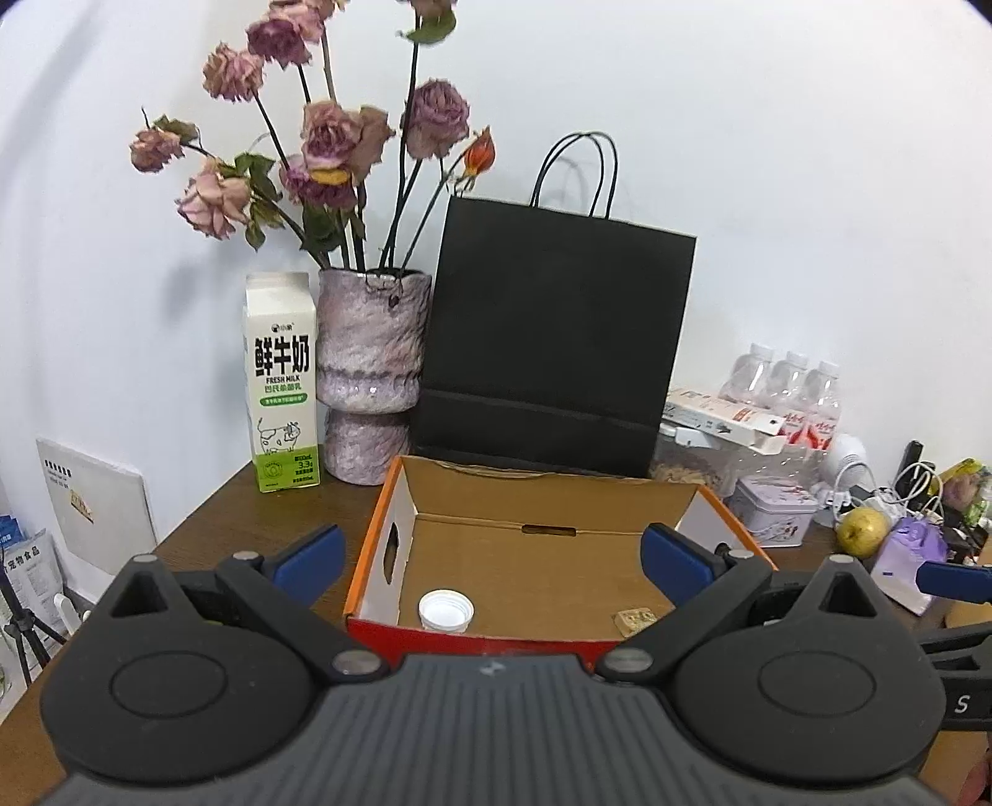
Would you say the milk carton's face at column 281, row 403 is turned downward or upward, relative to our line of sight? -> Down.
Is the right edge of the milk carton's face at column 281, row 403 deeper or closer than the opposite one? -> Deeper.
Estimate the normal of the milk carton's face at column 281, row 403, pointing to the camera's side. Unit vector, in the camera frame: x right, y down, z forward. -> [0.56, 0.31, -0.77]
